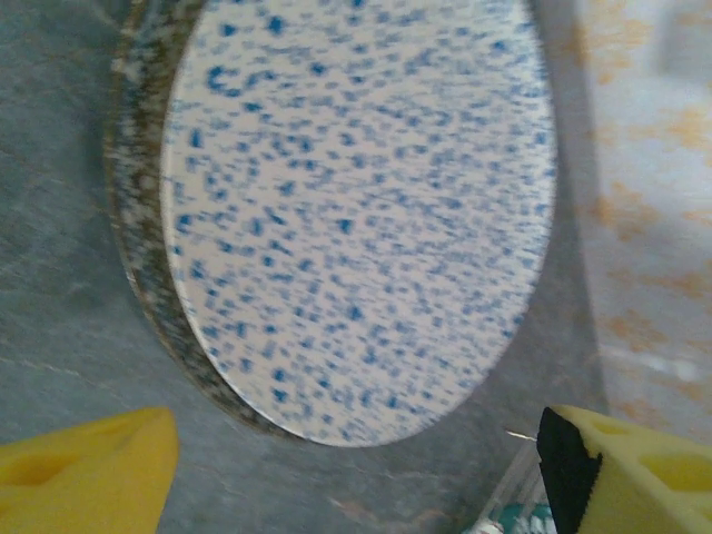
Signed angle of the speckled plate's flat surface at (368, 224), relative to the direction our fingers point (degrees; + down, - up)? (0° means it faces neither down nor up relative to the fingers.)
-12
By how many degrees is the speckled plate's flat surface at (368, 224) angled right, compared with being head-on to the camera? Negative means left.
42
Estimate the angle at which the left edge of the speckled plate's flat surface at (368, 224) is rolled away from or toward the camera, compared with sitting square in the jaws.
40° toward
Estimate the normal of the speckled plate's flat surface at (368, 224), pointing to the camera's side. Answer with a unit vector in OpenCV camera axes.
(0.64, 0.18, -0.75)
